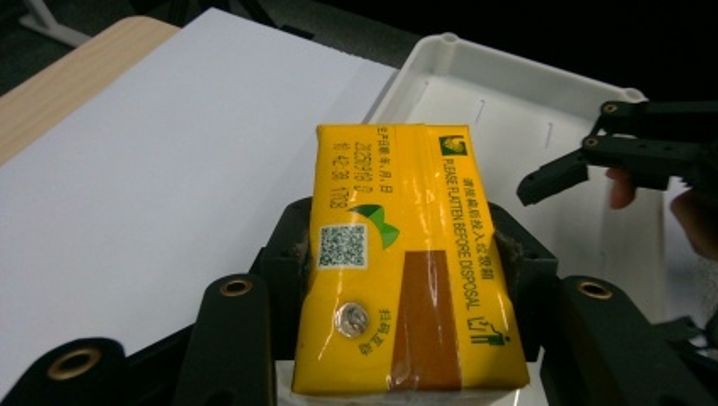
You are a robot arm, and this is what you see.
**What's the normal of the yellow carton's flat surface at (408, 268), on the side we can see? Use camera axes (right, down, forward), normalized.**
(0.05, -0.54, -0.84)

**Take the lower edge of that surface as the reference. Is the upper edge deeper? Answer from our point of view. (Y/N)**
Y

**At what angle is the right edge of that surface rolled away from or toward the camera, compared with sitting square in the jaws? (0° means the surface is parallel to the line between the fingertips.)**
3 degrees away from the camera

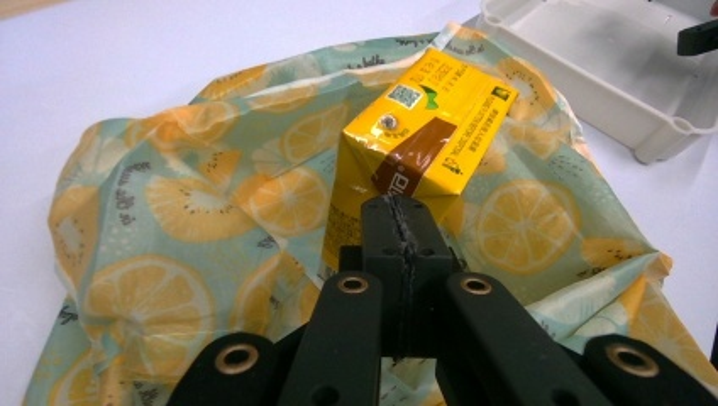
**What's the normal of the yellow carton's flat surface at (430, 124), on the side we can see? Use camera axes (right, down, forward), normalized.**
(0.15, -0.53, -0.84)

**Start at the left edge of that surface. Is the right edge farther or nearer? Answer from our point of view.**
Farther

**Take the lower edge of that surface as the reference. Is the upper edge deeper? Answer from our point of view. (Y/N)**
Y

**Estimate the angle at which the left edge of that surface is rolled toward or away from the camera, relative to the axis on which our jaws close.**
9 degrees toward the camera

